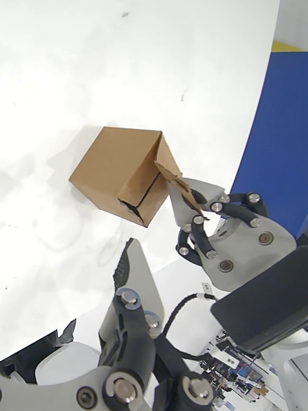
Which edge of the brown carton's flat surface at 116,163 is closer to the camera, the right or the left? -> Right
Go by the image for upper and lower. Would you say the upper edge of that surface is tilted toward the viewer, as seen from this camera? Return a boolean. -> False
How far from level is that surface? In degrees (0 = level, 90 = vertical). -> 89 deg
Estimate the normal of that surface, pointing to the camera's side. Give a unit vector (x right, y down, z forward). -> (-0.32, -0.44, -0.84)
